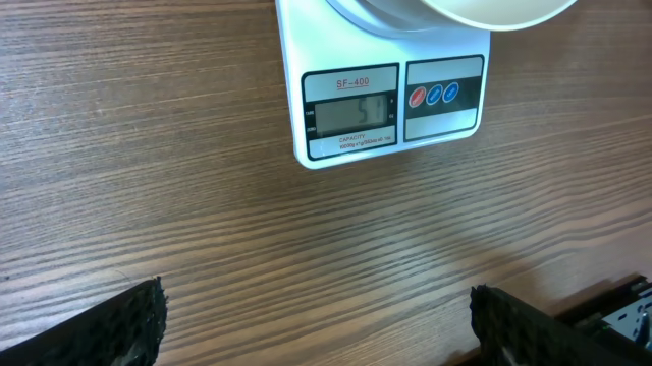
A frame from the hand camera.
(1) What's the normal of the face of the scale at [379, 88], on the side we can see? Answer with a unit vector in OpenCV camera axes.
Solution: x=0.37, y=0.35, z=-0.86
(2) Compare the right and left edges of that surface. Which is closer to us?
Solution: left
